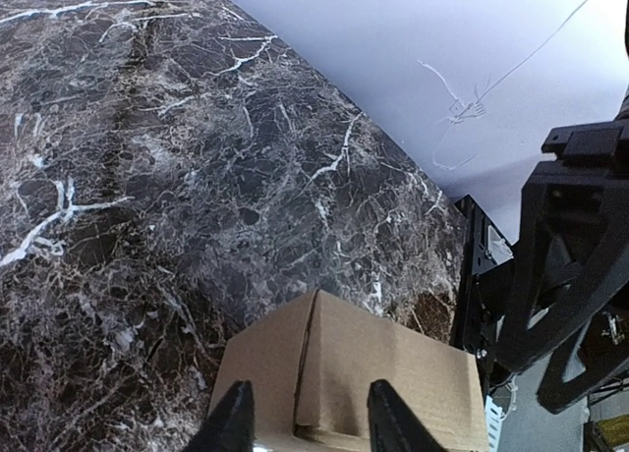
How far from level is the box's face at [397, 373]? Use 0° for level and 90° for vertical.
8°

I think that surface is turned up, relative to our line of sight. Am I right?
Yep

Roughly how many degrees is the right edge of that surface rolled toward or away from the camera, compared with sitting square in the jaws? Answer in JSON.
{"direction": "away", "degrees": 33}

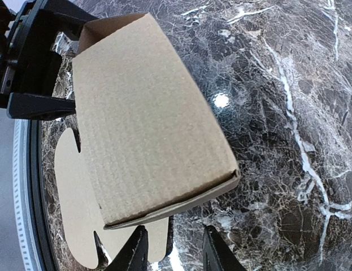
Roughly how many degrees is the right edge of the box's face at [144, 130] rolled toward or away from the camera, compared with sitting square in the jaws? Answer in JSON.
{"direction": "toward", "degrees": 13}

